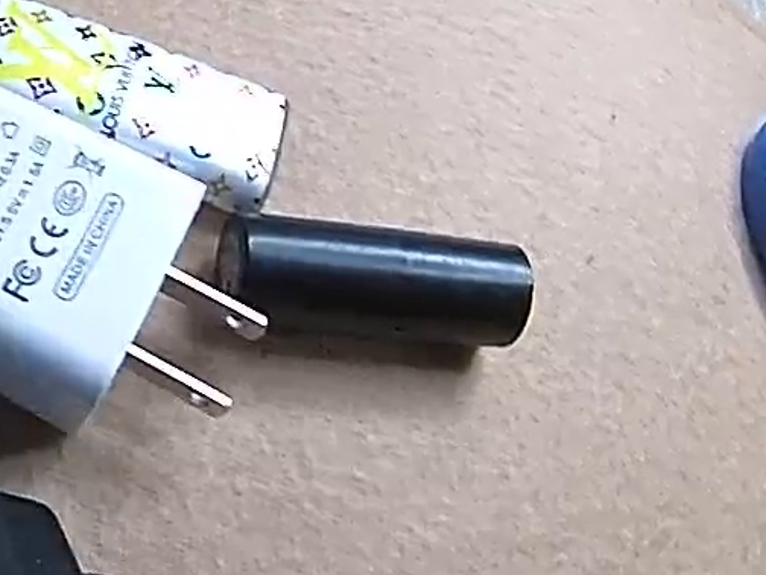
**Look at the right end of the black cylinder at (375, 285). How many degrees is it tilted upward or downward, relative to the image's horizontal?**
9 degrees down

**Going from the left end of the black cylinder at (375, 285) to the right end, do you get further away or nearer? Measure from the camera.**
further away

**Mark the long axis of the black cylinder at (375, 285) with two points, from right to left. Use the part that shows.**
(530, 311) and (218, 259)

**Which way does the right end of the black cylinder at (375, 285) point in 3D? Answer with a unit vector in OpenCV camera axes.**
[0.88, 0.15, 0.45]

